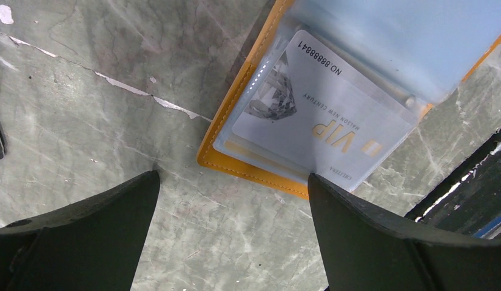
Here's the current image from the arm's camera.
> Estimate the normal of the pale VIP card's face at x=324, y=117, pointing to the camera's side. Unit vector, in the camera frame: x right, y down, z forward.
x=0.15, y=0.50, z=-0.85
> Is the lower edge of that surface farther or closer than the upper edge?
farther
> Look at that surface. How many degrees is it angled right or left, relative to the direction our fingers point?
8 degrees right
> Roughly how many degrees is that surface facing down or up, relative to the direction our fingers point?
20 degrees up
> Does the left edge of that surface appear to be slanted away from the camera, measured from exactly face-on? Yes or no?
no
